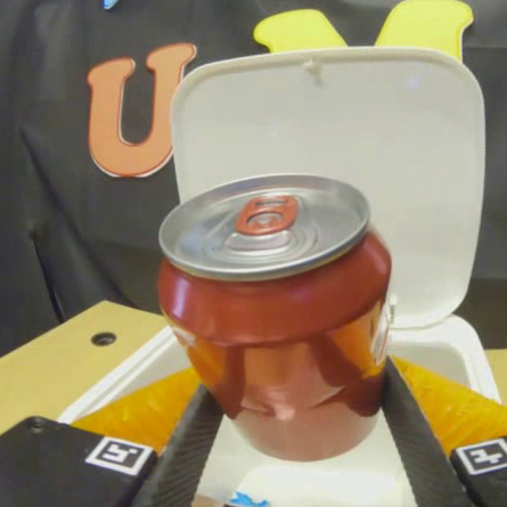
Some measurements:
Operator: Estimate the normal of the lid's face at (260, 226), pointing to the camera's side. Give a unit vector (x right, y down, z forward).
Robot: x=-0.19, y=-0.75, z=-0.64
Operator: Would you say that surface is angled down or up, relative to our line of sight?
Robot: up
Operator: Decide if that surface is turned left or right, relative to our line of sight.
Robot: left
